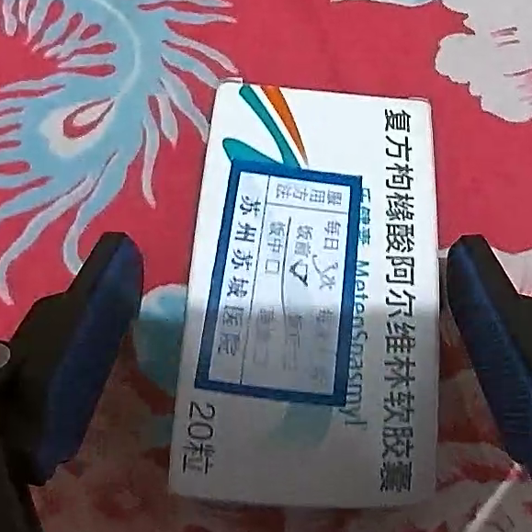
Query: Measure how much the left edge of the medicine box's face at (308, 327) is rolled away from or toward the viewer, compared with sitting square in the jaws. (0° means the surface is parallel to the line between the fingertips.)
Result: 4 deg toward
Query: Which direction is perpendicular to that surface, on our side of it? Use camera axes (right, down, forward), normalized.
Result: [0.03, -0.20, -0.98]
